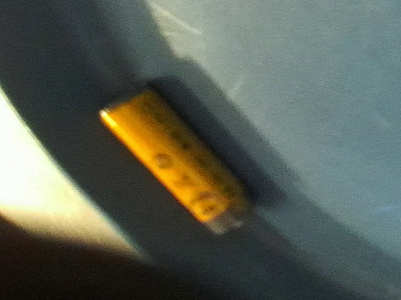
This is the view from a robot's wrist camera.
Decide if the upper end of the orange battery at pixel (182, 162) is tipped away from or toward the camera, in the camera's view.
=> toward the camera
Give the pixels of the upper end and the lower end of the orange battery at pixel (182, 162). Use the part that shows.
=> (124, 96) and (238, 224)
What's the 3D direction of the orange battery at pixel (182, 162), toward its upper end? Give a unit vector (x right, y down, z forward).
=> (-0.59, -0.78, -0.20)
